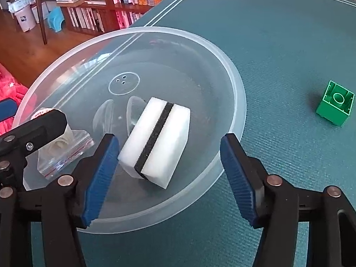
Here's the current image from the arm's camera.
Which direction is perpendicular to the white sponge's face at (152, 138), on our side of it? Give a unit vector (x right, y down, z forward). x=-0.07, y=-0.46, z=-0.89
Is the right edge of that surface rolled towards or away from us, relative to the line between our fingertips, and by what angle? Towards us by 6 deg
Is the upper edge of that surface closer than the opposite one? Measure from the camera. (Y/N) N
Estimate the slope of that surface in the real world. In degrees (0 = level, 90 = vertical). 5 deg
